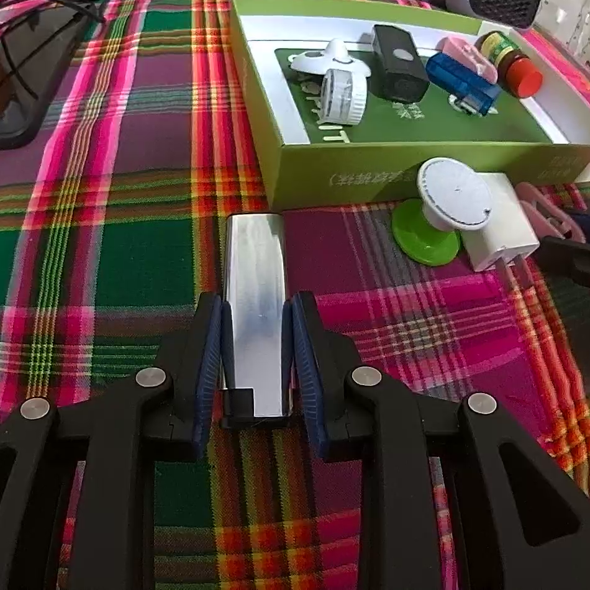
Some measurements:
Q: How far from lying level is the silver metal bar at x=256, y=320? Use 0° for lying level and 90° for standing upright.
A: 3 degrees.
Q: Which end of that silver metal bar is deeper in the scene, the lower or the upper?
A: Upper.
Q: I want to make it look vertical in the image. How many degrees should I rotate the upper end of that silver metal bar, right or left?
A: Turn it 3 degrees right.
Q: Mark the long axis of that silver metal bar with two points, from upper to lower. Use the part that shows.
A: x=251, y=213 and x=261, y=426
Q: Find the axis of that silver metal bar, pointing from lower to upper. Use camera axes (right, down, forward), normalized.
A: x=-0.09, y=-0.93, z=0.35
